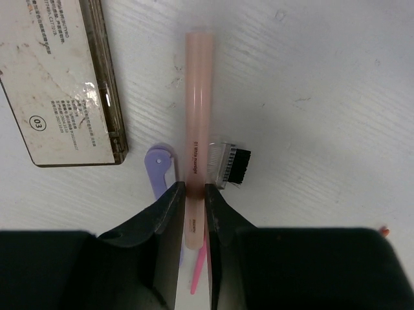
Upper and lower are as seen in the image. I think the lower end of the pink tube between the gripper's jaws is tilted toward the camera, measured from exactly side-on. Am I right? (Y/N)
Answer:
N
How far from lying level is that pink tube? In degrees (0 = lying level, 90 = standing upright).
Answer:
2°.
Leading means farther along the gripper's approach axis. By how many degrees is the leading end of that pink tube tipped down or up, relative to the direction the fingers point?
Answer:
64° up.
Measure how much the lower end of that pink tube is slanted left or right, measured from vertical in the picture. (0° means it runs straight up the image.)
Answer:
2° left.
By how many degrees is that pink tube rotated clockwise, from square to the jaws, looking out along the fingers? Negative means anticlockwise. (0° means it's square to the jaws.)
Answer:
3
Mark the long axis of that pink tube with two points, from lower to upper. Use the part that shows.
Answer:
(193, 249) and (200, 32)
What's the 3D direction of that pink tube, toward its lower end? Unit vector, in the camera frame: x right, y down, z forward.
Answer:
(-0.05, 0.91, 0.40)
